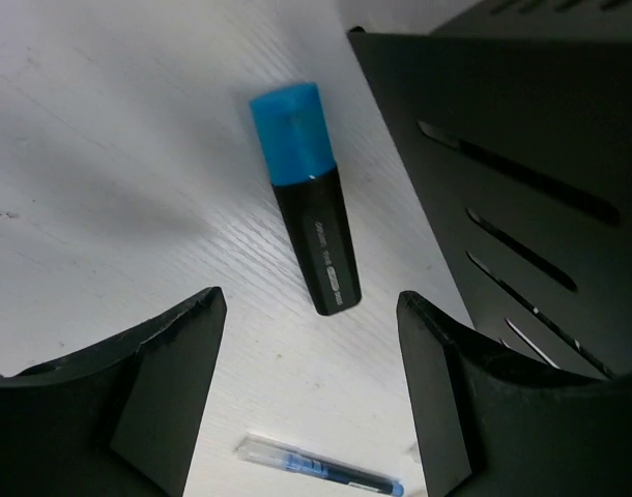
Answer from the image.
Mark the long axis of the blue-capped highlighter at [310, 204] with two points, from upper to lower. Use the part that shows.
[281, 88] and [337, 313]
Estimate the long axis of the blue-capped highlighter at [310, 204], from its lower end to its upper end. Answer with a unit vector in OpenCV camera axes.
[-0.21, -0.82, -0.54]
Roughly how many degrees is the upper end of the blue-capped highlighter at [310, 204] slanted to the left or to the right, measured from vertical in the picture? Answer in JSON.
{"direction": "left", "degrees": 14}
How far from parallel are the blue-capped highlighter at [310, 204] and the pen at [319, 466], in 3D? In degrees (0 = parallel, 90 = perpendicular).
38 deg
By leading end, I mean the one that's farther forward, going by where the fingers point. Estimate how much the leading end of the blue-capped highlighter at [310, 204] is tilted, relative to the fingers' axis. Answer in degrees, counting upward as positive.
73
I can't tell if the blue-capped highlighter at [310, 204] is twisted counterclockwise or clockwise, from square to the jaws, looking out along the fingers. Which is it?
CCW
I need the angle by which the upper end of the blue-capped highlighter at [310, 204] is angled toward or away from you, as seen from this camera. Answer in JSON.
{"direction": "toward", "degrees": 28}
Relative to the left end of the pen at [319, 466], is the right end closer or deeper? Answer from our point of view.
deeper
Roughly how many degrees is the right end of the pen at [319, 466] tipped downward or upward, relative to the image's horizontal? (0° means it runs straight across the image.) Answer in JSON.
{"direction": "down", "degrees": 15}
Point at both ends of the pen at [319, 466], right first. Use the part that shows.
[404, 488] and [237, 445]
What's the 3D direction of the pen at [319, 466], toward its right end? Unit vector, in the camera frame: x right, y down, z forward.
[0.76, 0.46, 0.46]
